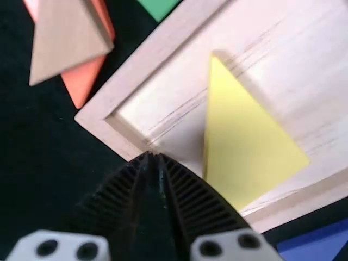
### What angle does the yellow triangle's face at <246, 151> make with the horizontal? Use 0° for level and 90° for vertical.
4 degrees

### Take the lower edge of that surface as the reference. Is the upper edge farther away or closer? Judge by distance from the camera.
Closer

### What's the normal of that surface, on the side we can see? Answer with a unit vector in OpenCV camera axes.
x=-0.02, y=0.52, z=-0.86

